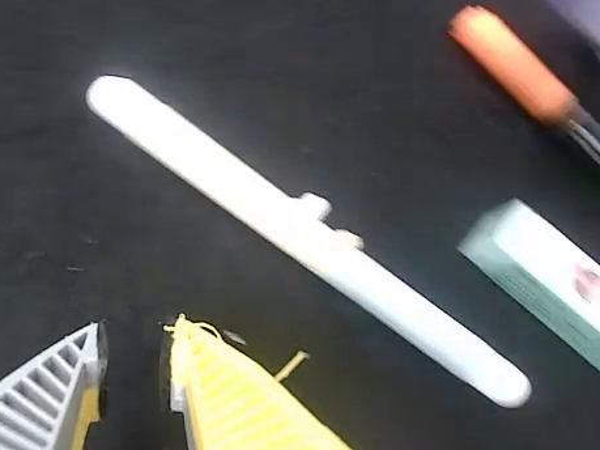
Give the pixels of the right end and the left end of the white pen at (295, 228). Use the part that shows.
(527, 398) and (93, 81)

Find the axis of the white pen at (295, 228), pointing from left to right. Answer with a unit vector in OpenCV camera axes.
[0.79, 0.59, 0.13]

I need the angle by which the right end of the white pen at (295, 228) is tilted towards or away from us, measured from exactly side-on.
away from us by 9 degrees

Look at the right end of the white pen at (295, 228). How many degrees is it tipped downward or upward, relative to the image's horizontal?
downward by 36 degrees

